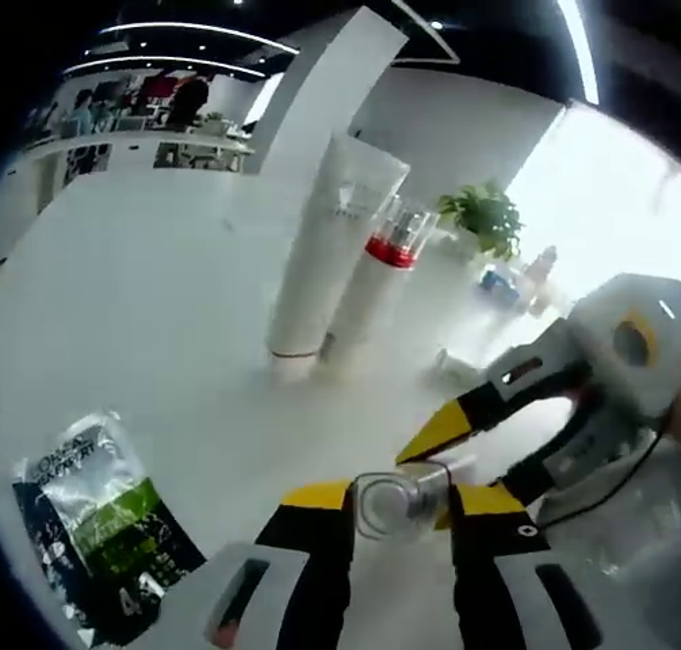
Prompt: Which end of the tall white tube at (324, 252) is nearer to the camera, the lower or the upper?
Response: The upper end

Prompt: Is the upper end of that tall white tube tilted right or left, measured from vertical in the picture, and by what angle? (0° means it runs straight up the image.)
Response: 20° right

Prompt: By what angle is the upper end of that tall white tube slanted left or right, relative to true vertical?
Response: 2° left

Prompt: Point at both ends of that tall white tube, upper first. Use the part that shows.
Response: (370, 145) and (290, 364)

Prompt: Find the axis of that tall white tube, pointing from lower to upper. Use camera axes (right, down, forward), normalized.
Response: x=0.31, y=-0.81, z=-0.50

